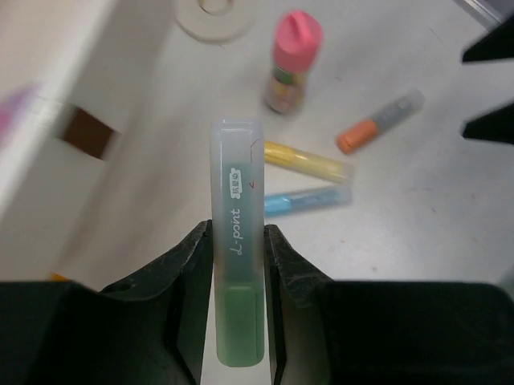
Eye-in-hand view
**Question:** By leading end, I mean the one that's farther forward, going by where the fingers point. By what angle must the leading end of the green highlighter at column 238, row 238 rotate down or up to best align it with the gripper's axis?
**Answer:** turn it down by 45°

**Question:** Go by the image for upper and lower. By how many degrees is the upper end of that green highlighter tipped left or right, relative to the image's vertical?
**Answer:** left by 1°

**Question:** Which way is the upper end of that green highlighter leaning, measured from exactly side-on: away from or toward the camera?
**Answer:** toward

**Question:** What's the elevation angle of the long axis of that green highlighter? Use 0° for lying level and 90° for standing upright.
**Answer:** 15°

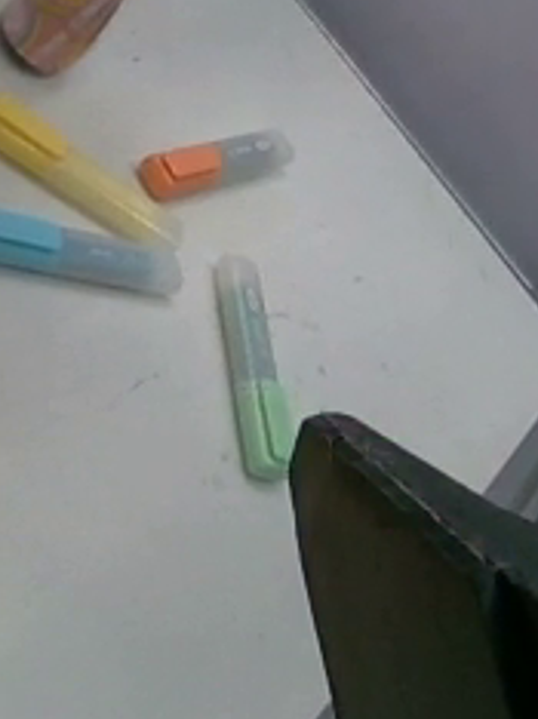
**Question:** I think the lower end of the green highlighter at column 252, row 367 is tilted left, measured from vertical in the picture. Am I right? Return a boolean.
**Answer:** false

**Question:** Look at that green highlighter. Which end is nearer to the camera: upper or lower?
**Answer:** lower

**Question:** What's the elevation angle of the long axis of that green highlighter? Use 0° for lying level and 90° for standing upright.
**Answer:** 2°

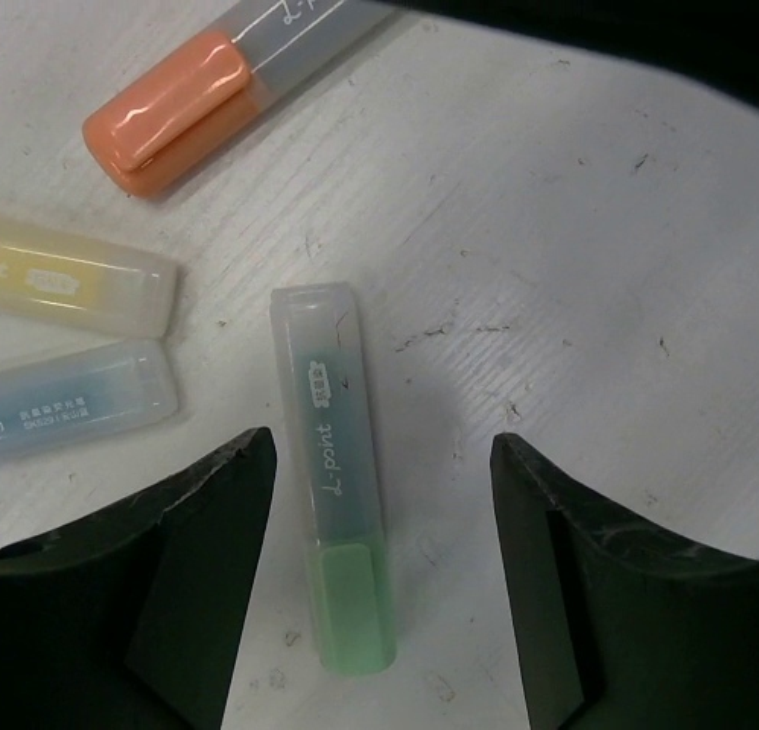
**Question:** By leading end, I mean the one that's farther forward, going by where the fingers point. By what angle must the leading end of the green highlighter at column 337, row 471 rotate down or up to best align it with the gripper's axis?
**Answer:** turn it down by 49°

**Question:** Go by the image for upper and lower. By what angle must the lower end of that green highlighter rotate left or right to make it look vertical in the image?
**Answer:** turn it left by 8°

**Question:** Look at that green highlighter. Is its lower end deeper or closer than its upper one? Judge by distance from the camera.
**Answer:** deeper

